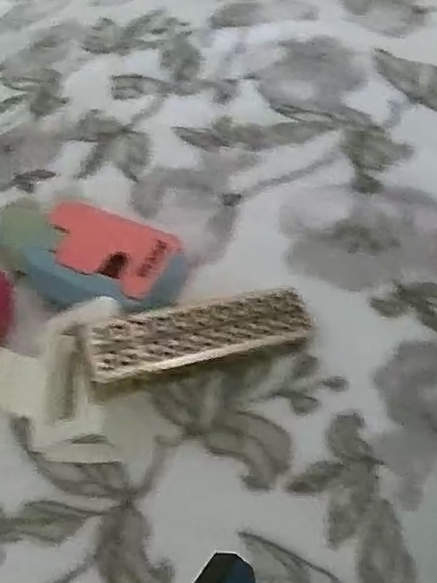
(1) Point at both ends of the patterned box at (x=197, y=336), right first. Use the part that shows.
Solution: (x=310, y=310) and (x=85, y=365)
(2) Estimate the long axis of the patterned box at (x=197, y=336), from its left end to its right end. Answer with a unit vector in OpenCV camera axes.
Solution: [0.89, -0.16, 0.42]
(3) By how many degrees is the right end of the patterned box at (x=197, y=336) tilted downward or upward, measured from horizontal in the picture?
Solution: Up by 14°.
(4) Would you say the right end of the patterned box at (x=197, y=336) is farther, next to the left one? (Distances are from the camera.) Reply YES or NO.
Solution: YES
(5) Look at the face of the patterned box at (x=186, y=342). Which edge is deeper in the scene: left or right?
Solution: Right.
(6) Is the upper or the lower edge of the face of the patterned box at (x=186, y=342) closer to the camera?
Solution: Lower.
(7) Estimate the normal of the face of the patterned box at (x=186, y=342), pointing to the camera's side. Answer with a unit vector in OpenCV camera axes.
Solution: [0.28, -0.53, -0.80]
